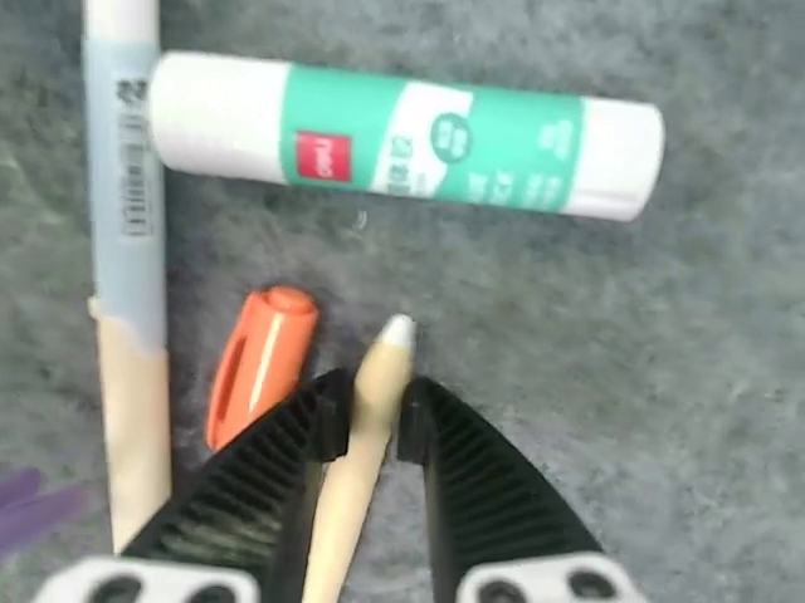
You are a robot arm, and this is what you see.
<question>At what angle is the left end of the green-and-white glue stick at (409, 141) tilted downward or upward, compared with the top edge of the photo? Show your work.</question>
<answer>Ends: left (150, 108); right (658, 171)
Result: 7° upward</answer>
